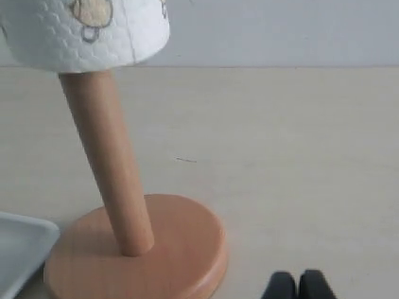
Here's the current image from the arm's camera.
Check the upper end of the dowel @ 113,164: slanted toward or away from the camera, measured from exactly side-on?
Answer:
toward
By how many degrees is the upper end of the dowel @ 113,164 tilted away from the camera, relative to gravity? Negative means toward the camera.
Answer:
-2
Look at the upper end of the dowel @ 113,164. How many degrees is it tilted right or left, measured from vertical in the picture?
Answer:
18° left
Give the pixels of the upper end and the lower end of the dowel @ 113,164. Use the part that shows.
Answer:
82,69 and 142,254
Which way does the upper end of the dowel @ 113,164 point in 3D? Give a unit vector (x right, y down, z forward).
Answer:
[-0.14, -0.82, -0.55]
